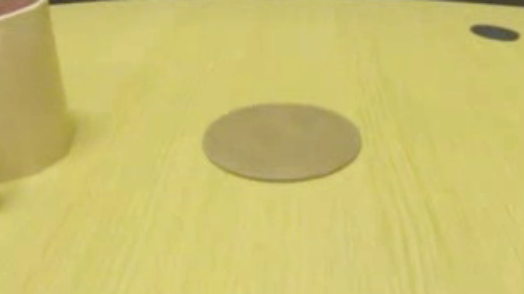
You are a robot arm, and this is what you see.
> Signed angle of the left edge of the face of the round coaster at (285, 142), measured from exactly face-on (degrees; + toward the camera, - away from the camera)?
0
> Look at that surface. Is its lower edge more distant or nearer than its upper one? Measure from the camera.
Nearer
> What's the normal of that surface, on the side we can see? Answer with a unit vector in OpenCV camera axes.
[-0.02, -0.86, -0.51]
